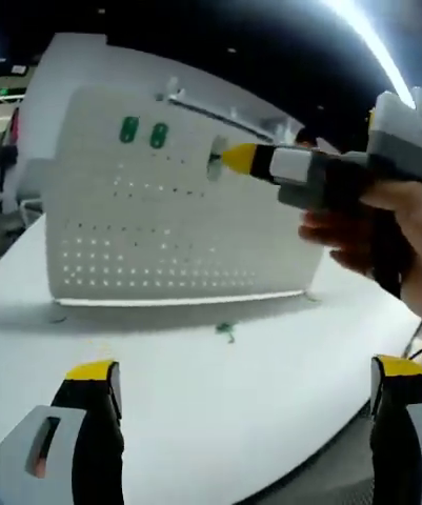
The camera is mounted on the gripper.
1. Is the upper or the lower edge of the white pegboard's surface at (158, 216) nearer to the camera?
Upper.
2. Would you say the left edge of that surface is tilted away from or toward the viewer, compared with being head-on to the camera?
Toward.
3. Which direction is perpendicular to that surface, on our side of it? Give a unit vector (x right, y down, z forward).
x=0.43, y=0.37, z=-0.82
